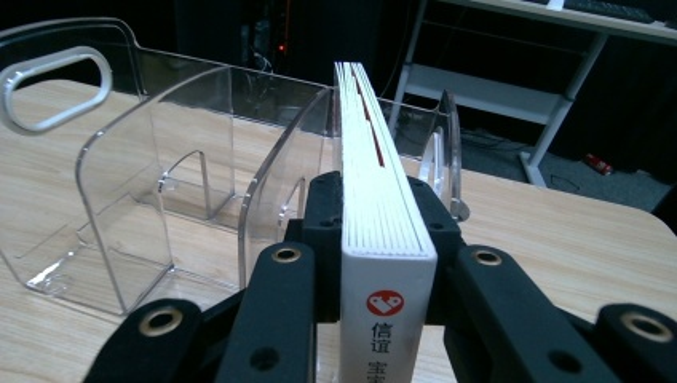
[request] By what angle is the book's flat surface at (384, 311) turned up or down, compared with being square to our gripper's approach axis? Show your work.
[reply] Normal (right, down, forward): x=0.02, y=0.42, z=-0.91
Fingers: x=-0.01, y=-0.29, z=0.96
Result: 8 degrees down
